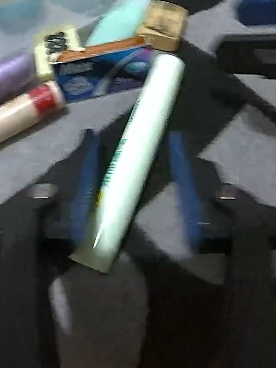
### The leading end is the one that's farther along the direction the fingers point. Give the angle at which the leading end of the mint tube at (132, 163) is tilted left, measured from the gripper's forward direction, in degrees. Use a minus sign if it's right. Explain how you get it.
Ends: upper (171, 55); lower (91, 268)
Axis, lower to upper (right, down, forward): (0.31, -0.90, 0.30)
Fingers: (-0.02, -0.63, 0.78)
Result: -22

